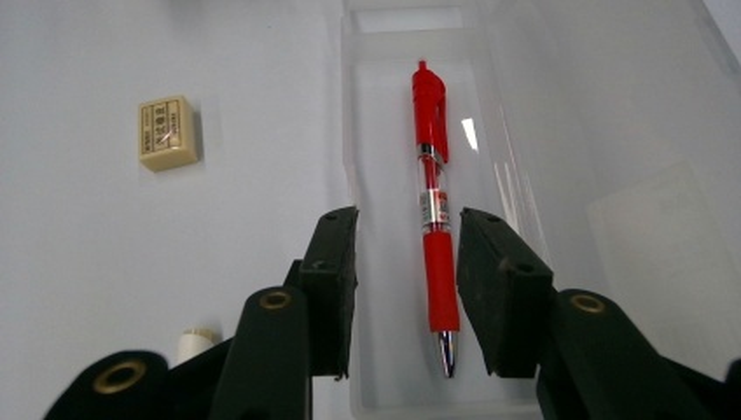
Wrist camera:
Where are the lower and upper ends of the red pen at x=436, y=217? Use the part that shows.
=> x=446, y=377 and x=426, y=61
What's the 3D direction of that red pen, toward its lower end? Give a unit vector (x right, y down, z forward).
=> x=-0.01, y=0.92, z=-0.40
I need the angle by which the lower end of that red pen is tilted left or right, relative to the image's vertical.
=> right by 4 degrees
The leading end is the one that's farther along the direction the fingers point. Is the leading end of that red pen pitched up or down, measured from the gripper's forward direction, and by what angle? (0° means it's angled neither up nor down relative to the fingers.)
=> up by 49 degrees
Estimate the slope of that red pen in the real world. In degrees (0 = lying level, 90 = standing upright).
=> 0 degrees
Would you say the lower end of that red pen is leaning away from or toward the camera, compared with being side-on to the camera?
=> toward the camera
